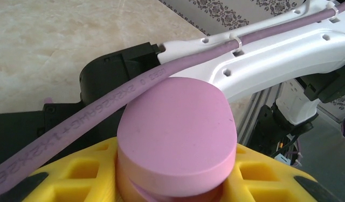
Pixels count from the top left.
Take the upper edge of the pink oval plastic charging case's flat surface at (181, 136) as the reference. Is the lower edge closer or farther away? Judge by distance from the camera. closer
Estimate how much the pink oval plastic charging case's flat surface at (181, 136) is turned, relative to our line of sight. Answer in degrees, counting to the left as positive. -2
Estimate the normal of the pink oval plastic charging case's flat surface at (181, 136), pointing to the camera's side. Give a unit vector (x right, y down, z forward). (0.00, -0.74, -0.67)
